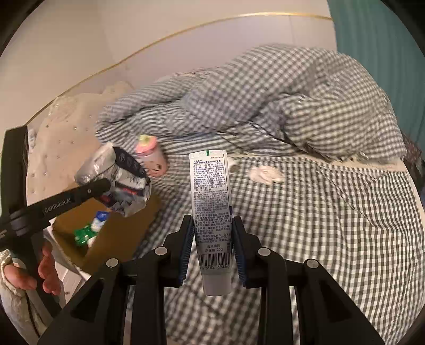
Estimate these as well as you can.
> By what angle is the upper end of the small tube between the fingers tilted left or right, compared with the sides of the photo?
4° left.
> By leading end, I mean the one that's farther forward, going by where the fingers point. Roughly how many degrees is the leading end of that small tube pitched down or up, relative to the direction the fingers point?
73° up.
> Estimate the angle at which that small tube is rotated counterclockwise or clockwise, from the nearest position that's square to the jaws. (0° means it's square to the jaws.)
4° counterclockwise.
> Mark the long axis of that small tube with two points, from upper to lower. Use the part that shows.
(208, 150) and (217, 295)
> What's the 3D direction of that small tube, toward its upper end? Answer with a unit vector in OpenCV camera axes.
(-0.06, -1.00, 0.08)
